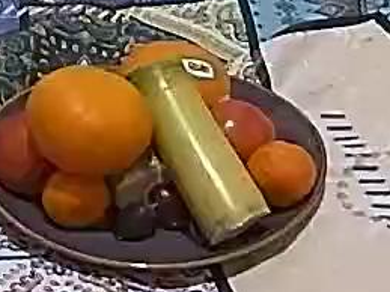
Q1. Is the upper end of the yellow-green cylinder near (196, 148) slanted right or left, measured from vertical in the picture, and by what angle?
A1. Left by 25°.

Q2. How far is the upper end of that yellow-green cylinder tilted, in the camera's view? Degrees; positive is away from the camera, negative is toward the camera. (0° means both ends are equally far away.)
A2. 21

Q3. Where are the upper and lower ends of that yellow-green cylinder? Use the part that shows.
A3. (155, 59) and (237, 236)

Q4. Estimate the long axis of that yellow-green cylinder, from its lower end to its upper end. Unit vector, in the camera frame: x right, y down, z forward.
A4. x=-0.38, y=-0.86, z=0.36

